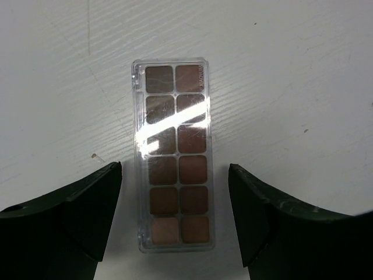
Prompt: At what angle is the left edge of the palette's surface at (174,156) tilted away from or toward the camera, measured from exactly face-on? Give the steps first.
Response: Normal (right, down, forward): (-0.02, -0.03, -1.00)
Result: 4° away

